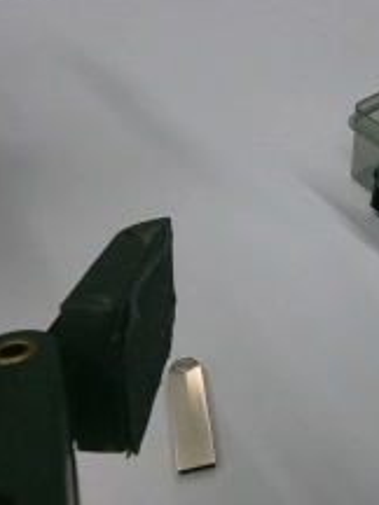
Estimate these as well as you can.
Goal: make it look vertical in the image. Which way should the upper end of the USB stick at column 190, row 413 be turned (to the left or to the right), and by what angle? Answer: Turn it 6 degrees to the right.
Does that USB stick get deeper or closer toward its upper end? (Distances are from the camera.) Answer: Deeper.
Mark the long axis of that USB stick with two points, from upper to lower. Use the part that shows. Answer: column 184, row 359 and column 196, row 470
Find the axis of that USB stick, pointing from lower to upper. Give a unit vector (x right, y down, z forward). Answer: (-0.10, -0.75, 0.66)
